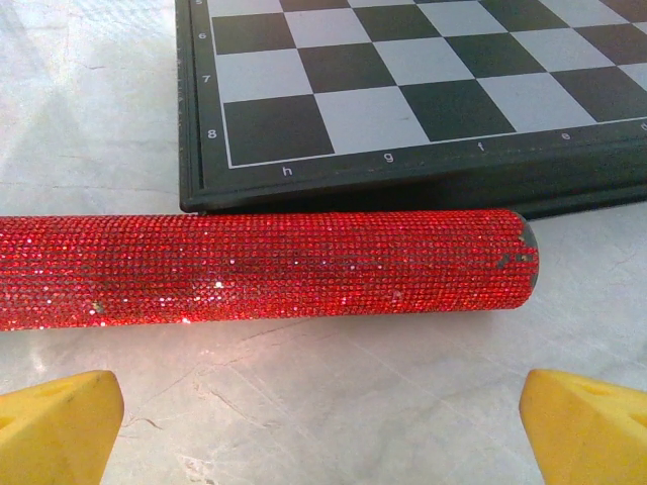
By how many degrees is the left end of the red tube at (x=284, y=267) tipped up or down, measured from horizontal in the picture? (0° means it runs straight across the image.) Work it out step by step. Ends: left (x=0, y=283); right (x=538, y=253)
Result: Down by 3°
